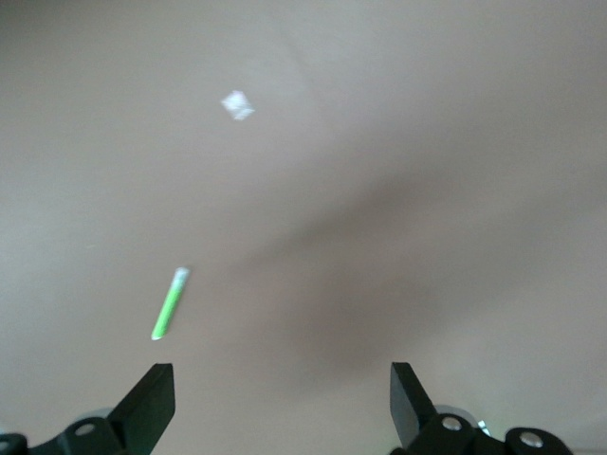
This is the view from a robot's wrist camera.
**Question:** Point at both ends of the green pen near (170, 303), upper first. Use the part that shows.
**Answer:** (184, 267) and (156, 340)

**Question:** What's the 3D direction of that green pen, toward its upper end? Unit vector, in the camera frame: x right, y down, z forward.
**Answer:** [0.41, -0.87, -0.27]

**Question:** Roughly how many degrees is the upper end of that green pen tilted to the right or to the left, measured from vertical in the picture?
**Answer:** Right by 21 degrees.

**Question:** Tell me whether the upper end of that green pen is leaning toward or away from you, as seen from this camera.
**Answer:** Toward.

